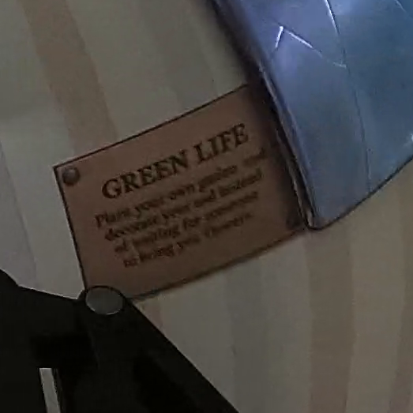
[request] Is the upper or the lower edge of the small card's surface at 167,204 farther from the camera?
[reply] Lower
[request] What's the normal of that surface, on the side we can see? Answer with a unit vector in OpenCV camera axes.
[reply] (0.15, 0.18, -0.97)
